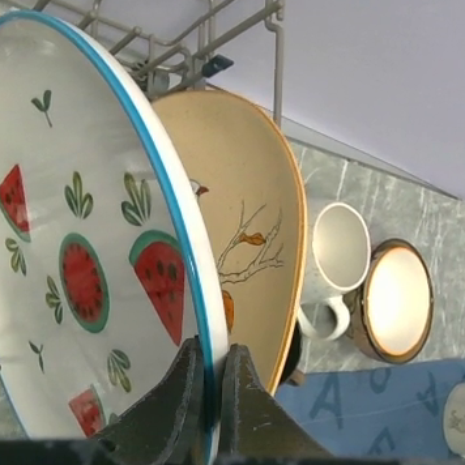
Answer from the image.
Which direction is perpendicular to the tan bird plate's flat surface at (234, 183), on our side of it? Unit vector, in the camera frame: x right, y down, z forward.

[-0.65, -0.24, -0.72]

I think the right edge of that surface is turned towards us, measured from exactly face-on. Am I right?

yes

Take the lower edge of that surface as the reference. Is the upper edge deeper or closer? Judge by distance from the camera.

deeper

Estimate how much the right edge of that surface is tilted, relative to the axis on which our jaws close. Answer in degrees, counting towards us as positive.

39

